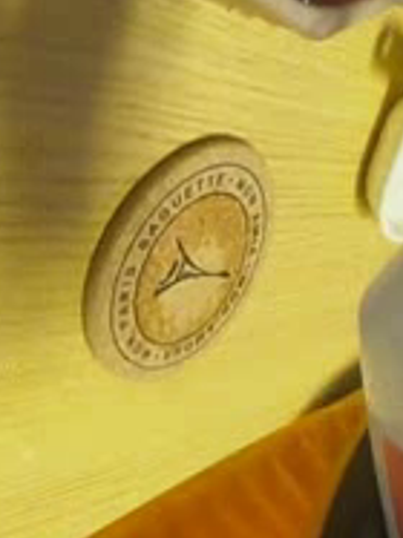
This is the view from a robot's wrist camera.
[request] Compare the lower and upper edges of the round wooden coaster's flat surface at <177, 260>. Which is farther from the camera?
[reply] Lower
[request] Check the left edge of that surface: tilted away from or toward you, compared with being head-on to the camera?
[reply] Toward
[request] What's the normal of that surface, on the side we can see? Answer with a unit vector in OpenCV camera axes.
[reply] (0.76, 0.36, -0.54)
